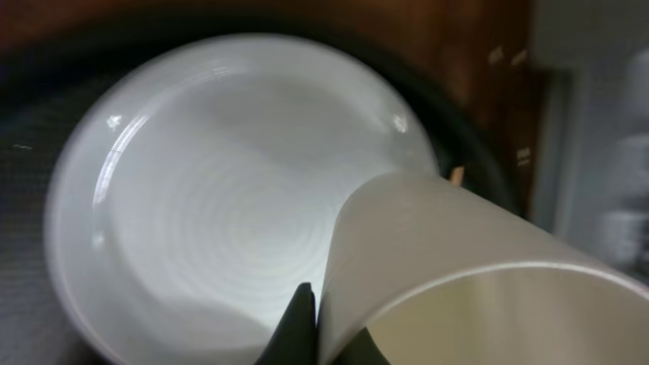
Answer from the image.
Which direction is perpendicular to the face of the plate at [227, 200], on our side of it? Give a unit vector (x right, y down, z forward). [0.28, 0.23, -0.93]
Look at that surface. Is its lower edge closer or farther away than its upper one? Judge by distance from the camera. farther away
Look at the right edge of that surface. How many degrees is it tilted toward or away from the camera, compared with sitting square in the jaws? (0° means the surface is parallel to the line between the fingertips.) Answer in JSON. {"direction": "away", "degrees": 16}
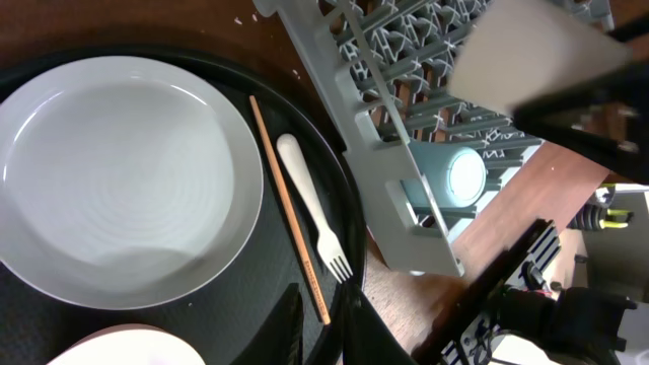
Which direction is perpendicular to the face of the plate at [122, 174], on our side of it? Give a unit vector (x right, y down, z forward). [0.51, -0.01, -0.86]
